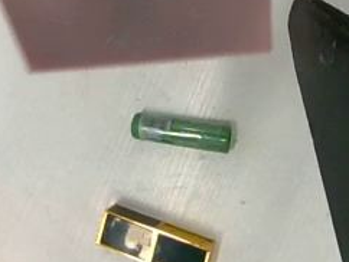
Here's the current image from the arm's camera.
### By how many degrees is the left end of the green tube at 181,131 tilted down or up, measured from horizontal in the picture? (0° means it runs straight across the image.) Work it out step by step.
Ends: left 131,124; right 232,138
Result: up by 8°

